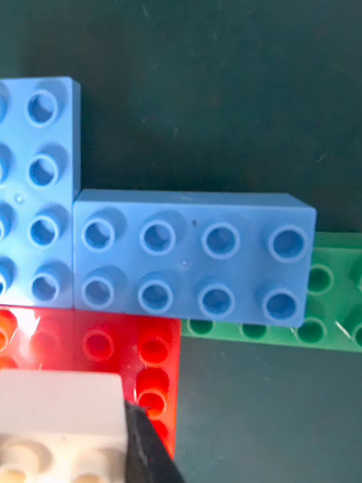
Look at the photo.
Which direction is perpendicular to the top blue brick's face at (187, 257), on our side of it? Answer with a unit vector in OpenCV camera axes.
[0.17, 0.22, -0.96]
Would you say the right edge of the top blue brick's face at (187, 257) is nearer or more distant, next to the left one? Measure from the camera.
More distant.
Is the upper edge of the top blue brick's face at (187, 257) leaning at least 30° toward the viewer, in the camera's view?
No.
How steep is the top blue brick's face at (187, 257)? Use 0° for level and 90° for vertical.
3°.
